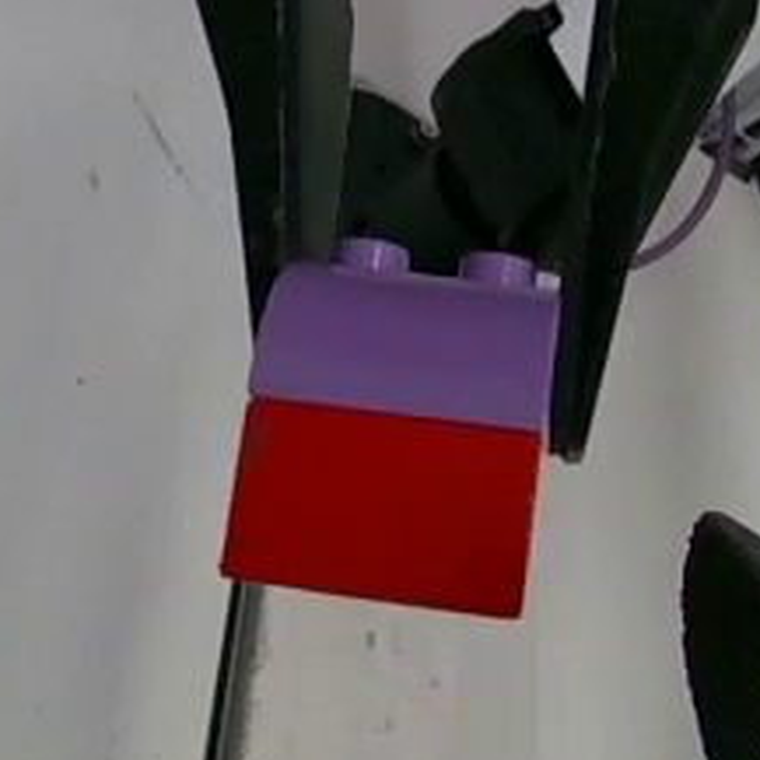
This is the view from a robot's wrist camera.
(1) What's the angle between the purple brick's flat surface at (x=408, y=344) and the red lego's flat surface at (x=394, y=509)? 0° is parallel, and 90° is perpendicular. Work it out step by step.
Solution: Normal (right, down, forward): [-0.03, -0.63, -0.78]
Other normal: [-0.12, -0.10, -0.99]
Result: 33°
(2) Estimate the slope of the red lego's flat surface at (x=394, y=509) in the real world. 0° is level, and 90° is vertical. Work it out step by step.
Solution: Normal (right, down, forward): [-0.12, -0.10, -0.99]
Up: [0.60, -0.45, -0.65]
Result: 52°
